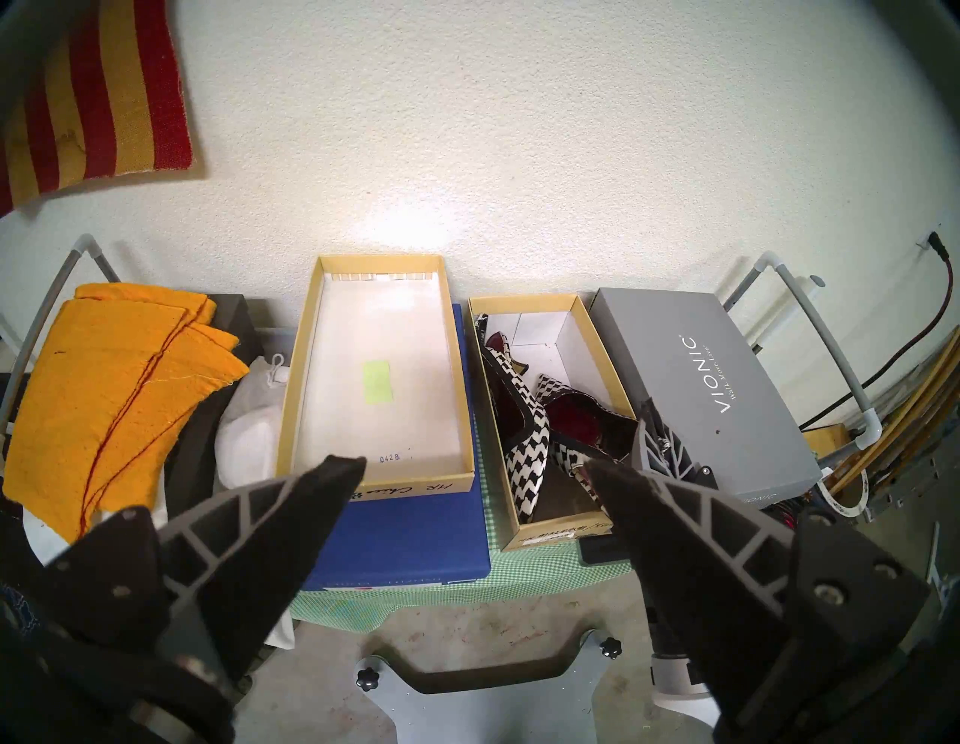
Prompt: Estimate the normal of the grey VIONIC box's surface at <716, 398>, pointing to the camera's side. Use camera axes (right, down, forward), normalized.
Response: [0.10, -0.61, -0.78]

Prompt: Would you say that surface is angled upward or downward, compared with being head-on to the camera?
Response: Up.

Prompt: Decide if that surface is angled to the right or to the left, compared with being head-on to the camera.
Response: Right.

